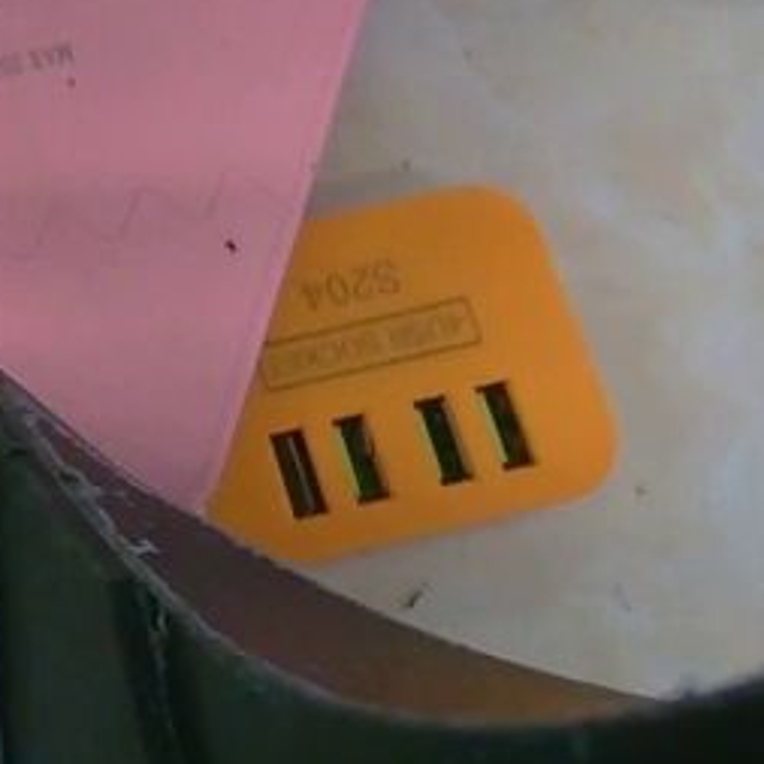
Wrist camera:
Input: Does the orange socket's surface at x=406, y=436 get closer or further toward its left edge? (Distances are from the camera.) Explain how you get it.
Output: Normal (right, down, forward): (0.41, 0.12, -0.90)
Result: closer
